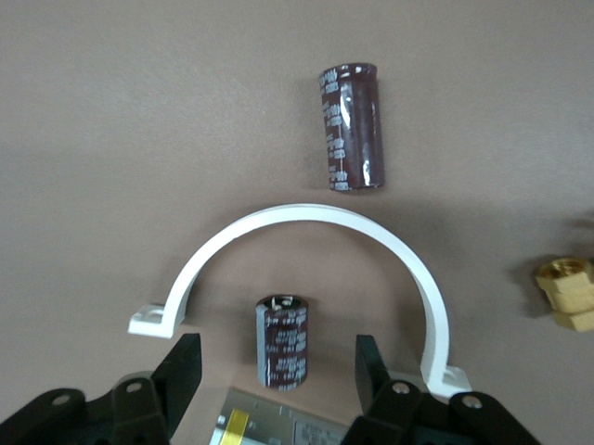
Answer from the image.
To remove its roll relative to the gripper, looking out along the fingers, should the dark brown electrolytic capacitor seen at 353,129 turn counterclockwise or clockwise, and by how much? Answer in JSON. {"turn": "CW", "degrees": 3}
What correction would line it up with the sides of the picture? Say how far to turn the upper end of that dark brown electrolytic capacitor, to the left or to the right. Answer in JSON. {"turn": "right", "degrees": 2}
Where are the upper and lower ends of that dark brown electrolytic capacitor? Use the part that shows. 350,63 and 355,189
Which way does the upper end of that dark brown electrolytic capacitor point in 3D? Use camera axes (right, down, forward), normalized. (-0.07, -0.98, -0.19)
